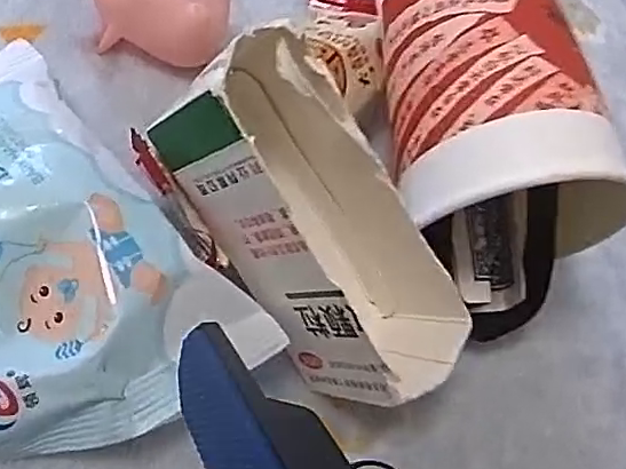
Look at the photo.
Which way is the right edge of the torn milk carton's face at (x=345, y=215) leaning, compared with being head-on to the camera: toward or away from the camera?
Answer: away
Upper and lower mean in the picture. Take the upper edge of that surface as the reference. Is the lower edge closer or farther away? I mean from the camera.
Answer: closer
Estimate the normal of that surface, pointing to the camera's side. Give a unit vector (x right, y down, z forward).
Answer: [0.53, -0.12, -0.84]
